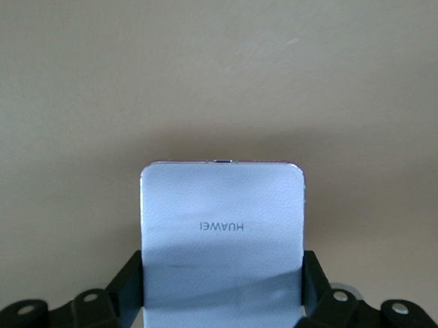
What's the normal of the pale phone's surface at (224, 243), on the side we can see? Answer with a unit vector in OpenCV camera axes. x=-0.09, y=0.08, z=-0.99
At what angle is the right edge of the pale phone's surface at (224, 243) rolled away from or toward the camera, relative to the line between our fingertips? 0 degrees
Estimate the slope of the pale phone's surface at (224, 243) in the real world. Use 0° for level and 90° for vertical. 9 degrees
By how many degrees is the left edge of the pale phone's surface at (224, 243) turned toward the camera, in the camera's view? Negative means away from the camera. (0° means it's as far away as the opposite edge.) -4
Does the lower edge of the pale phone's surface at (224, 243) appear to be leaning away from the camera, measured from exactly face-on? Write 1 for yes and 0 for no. 1
